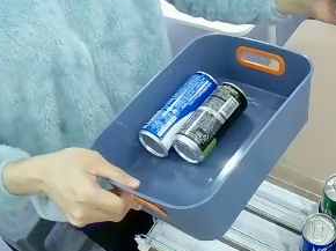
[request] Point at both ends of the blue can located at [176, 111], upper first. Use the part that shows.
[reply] [208, 74] and [145, 148]
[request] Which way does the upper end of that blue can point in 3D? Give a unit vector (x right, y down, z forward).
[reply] [0.58, -0.70, 0.40]
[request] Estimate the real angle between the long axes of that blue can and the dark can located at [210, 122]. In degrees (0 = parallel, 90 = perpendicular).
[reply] 2°
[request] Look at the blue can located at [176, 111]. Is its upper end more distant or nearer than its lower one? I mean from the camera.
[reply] more distant
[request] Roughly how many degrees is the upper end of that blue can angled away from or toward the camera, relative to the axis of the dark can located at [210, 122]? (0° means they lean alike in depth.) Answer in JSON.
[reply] {"direction": "none", "degrees": 0}
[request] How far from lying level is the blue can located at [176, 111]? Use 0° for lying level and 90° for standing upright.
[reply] 1°
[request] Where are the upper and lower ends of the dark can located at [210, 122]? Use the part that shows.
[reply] [239, 89] and [181, 156]
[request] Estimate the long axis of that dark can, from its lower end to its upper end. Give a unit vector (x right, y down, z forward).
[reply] [0.61, -0.69, 0.40]
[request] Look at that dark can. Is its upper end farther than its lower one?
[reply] yes
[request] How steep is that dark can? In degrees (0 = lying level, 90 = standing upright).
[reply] 0°
